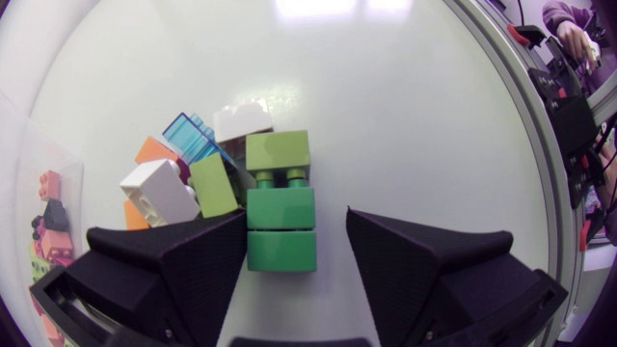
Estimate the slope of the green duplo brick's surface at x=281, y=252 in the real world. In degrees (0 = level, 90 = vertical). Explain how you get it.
Normal (right, down, forward): (0.00, -0.24, -0.97)
Up: (0.01, -0.24, -0.97)
Result: 1 degree.
